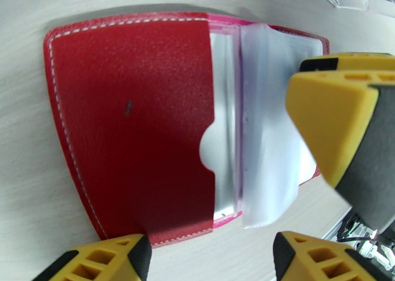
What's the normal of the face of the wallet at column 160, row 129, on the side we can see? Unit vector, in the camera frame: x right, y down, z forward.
[0.44, 0.30, -0.85]
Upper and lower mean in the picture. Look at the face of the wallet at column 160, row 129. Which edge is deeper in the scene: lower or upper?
Lower.
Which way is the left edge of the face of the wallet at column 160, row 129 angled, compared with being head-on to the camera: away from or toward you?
Toward.
